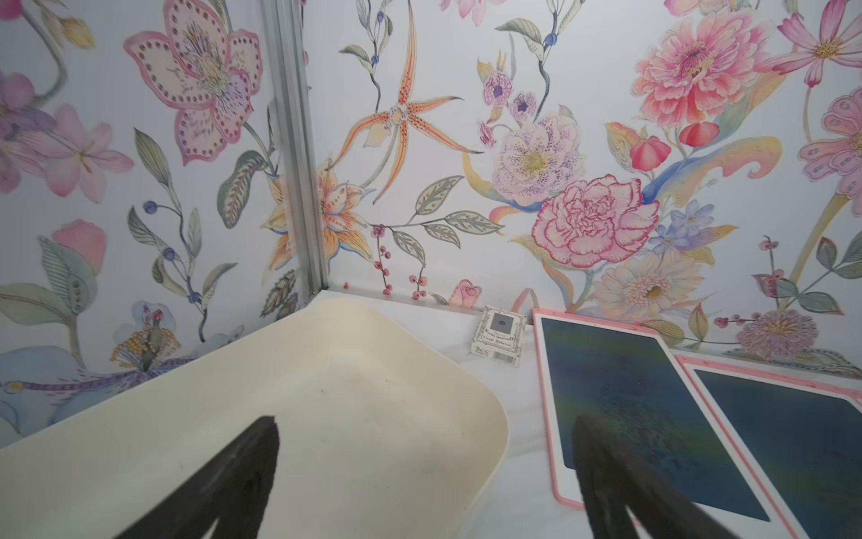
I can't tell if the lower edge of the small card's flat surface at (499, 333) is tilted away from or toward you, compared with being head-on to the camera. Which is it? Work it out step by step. Normal (right, down, forward): (0.03, -0.87, -0.48)
Result: toward
